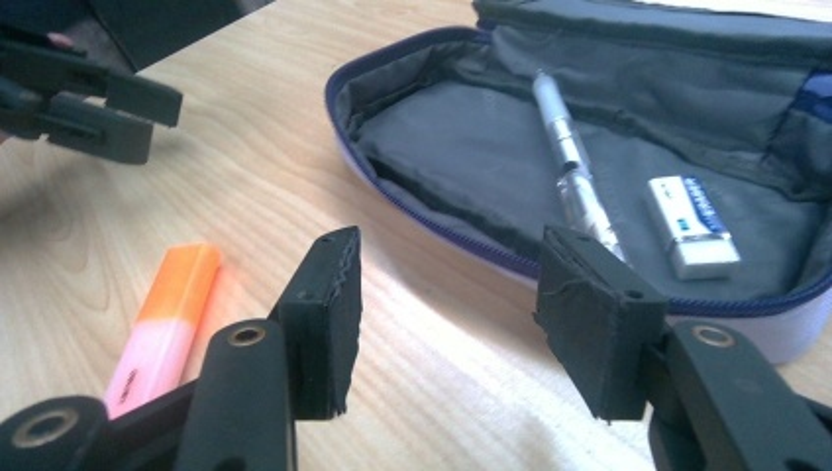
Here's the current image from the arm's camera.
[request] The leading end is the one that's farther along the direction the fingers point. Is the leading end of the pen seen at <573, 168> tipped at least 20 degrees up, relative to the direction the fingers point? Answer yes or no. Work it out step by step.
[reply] Ends: upper <540, 70>; lower <605, 265>
Axis, lower to upper (right, down, forward): [0.02, -0.76, 0.65]
Fingers: [-0.01, -0.31, 0.95]
Result: Yes.
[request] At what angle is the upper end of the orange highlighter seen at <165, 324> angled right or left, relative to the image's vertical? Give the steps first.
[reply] Ends: upper <196, 240>; lower <130, 420>
Result: 20 degrees right.
